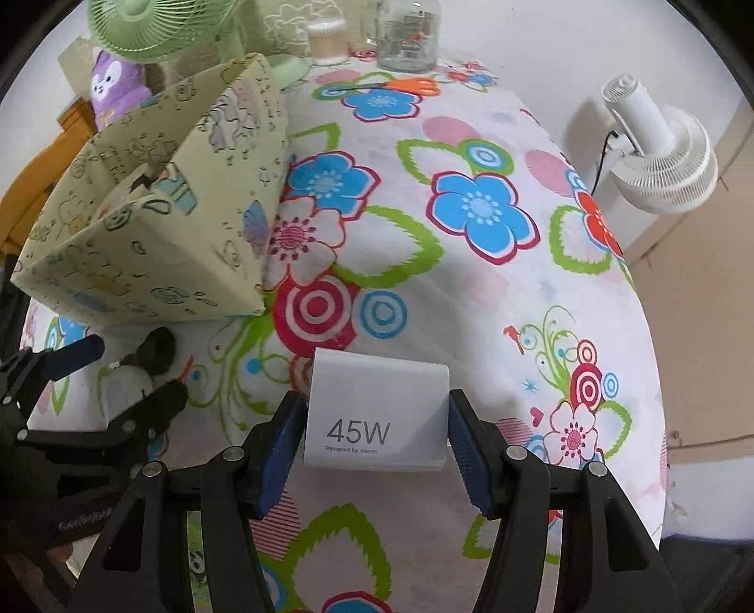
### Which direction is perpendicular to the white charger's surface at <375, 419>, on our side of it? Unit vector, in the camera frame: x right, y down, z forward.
x=0.23, y=-0.34, z=-0.91

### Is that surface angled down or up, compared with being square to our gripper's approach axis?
up

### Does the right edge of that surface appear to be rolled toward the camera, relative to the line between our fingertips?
no

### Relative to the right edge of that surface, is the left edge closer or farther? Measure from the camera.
closer

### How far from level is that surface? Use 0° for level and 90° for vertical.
15°

